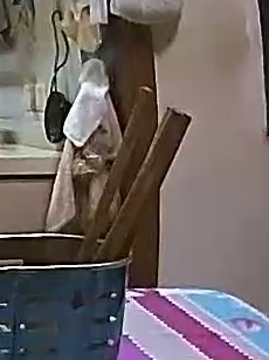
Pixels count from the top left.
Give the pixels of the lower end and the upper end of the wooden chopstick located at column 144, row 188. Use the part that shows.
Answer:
column 105, row 263 and column 181, row 112
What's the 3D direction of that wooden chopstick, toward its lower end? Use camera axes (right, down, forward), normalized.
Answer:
(-0.48, 0.86, -0.18)
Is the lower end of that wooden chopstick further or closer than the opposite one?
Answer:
Closer
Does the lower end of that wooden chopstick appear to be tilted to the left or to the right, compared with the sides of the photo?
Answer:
To the left
